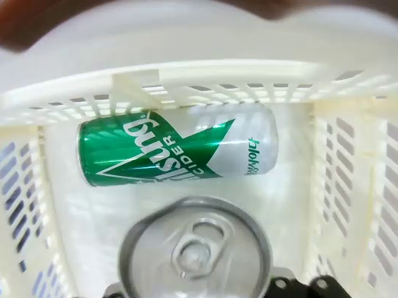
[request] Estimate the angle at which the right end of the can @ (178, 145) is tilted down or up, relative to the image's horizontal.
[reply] 5 degrees up
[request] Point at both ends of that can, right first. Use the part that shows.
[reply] (277, 138) and (78, 156)
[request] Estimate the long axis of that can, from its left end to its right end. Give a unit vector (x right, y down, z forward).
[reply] x=1.00, y=-0.08, z=0.02
